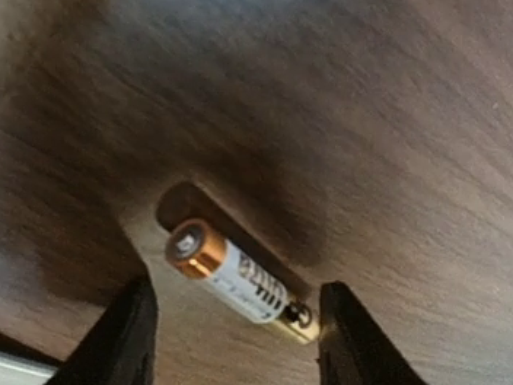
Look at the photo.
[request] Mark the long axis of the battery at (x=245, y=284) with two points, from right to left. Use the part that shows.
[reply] (x=318, y=335) and (x=174, y=231)
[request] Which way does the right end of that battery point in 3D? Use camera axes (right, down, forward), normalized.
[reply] (0.57, 0.55, 0.61)
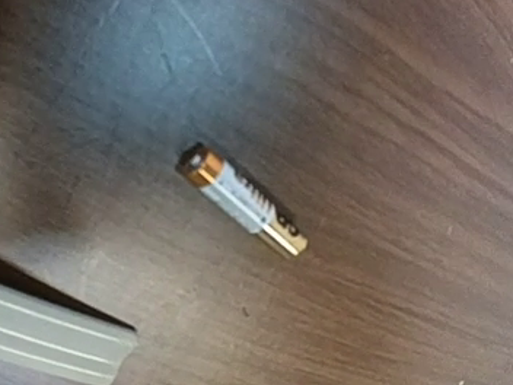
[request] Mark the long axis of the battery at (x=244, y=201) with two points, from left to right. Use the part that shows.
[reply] (x=186, y=150) and (x=302, y=252)
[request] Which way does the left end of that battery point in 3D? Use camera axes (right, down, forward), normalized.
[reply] (-0.66, -0.60, -0.46)
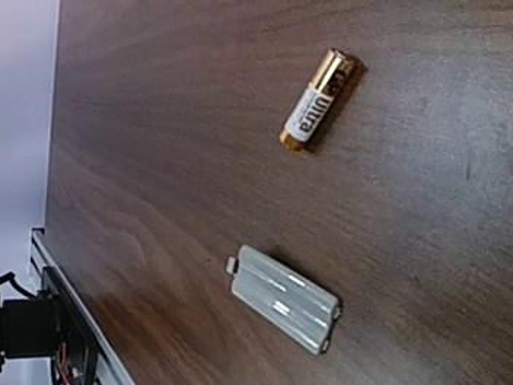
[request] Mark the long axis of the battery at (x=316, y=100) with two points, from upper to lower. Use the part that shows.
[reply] (x=345, y=53) and (x=287, y=147)
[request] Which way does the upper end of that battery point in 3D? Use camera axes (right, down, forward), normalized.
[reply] (0.48, -0.72, -0.50)
